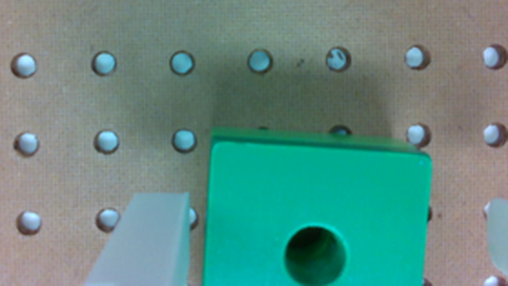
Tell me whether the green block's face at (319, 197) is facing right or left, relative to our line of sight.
Right.
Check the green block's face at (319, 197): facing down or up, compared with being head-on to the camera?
Down.
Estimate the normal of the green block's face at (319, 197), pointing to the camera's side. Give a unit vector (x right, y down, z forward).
x=0.08, y=0.18, z=-0.98
